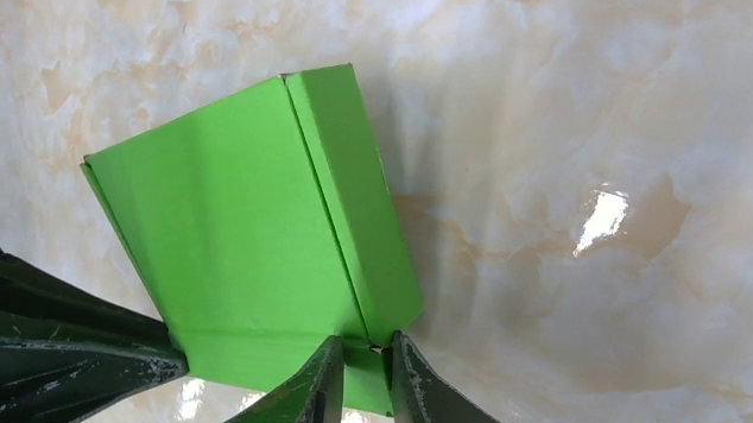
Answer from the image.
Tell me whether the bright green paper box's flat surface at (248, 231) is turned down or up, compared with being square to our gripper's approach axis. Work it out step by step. Normal (right, down, forward): (-0.53, 0.27, -0.80)
Fingers: (0.00, -0.66, 0.75)
Result: Up.
